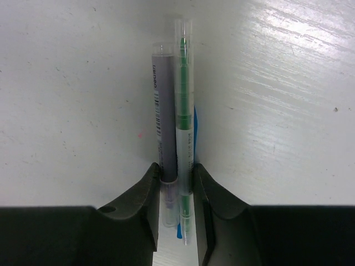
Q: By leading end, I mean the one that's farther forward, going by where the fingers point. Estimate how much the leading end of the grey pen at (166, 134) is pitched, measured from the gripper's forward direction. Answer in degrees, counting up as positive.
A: 70
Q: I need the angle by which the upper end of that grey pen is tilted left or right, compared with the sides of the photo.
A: Left by 2 degrees.
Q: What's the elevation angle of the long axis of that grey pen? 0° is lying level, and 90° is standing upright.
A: 2 degrees.
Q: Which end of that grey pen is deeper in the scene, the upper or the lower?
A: Lower.
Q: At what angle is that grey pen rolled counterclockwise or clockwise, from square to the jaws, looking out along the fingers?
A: 0 degrees.
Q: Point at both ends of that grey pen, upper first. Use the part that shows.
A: (162, 42) and (170, 226)
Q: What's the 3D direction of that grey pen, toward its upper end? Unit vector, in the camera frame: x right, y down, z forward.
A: x=-0.01, y=-0.89, z=-0.46
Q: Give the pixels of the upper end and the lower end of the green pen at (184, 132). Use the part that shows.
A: (183, 19) and (185, 244)
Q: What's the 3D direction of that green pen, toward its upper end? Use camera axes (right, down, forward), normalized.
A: x=-0.02, y=-0.90, z=-0.44
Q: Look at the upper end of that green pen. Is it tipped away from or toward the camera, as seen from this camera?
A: Toward.
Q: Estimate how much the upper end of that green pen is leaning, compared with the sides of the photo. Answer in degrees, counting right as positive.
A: 0
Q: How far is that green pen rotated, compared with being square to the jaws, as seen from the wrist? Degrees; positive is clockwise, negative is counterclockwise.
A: -1
